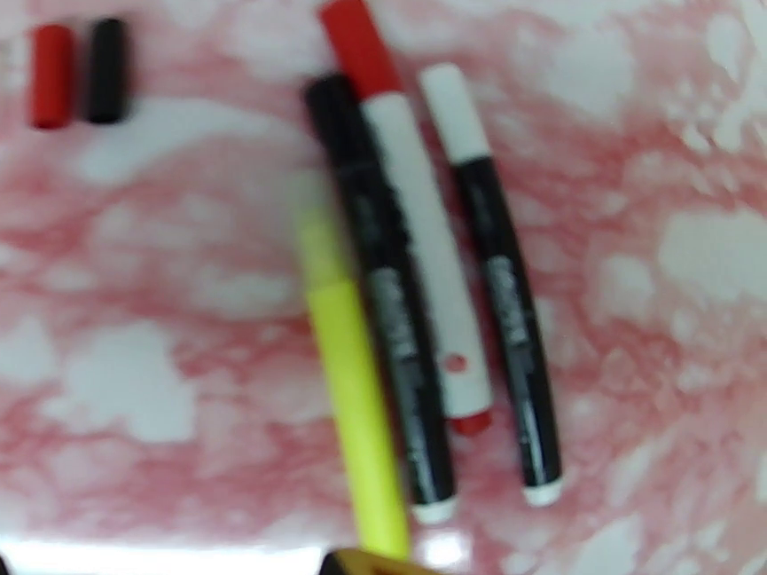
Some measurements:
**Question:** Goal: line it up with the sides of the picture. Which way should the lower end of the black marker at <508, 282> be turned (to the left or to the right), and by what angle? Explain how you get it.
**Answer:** Ends: lower <545, 505>; upper <434, 66>
Result: Turn it left by 14 degrees.

